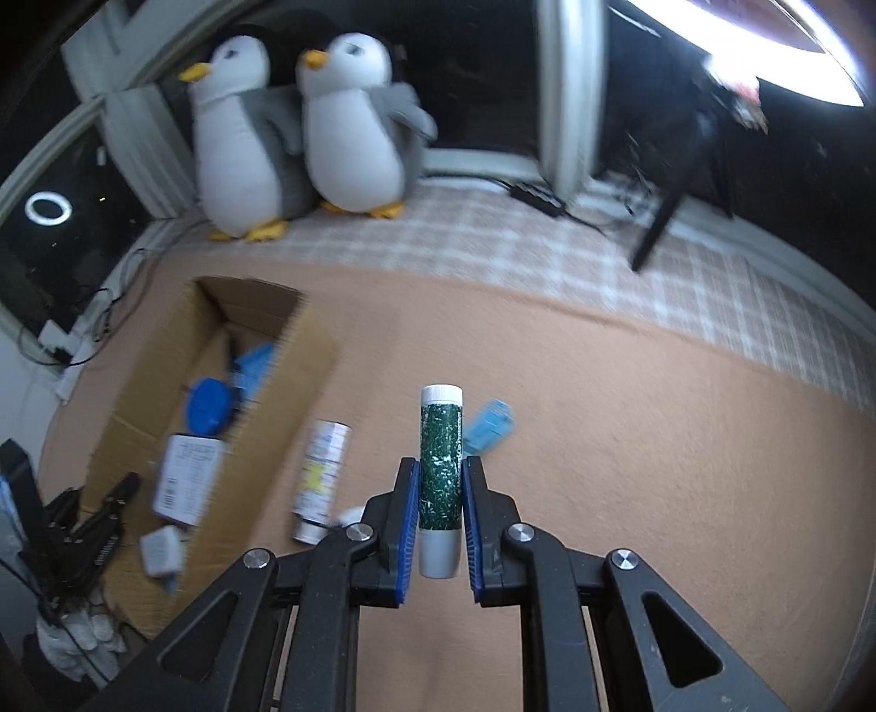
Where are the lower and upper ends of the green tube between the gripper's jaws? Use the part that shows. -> x=437, y=579 and x=445, y=384
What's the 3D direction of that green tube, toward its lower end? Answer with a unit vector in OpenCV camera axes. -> (-0.04, 0.94, -0.34)
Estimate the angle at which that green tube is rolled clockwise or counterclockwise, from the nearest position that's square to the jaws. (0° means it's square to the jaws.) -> clockwise by 3°
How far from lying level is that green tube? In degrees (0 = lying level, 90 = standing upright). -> 11°
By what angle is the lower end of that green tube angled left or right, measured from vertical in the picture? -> left by 2°
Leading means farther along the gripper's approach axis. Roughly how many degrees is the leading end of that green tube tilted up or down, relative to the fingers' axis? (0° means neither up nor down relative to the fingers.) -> up by 60°
